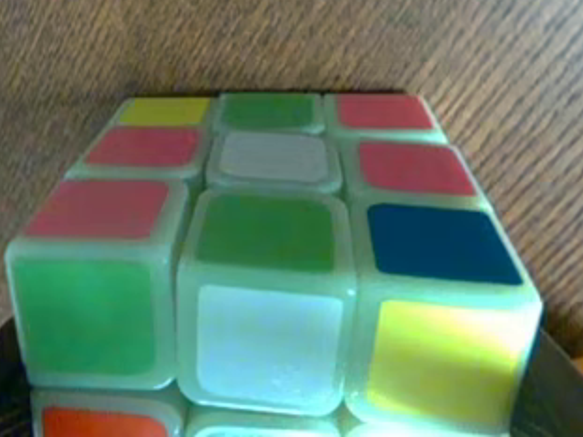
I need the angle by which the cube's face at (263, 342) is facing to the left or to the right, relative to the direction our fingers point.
5° left.
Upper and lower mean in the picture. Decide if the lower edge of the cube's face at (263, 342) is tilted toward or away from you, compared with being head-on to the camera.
Away.
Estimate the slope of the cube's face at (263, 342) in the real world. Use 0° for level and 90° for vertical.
2°.
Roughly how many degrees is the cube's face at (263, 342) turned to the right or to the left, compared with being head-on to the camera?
5° left.
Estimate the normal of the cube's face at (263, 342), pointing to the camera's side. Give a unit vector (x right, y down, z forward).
x=-0.02, y=0.49, z=-0.87
